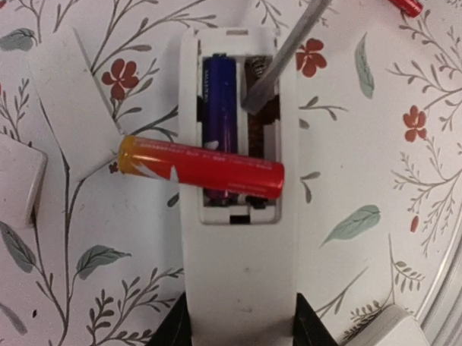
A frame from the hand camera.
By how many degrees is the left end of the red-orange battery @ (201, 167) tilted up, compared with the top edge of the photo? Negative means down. 12
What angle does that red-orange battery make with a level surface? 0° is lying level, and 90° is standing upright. 2°.
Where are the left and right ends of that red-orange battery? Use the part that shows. (119, 150) and (283, 184)
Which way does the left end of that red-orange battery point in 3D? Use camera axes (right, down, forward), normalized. x=-0.98, y=-0.21, z=-0.06
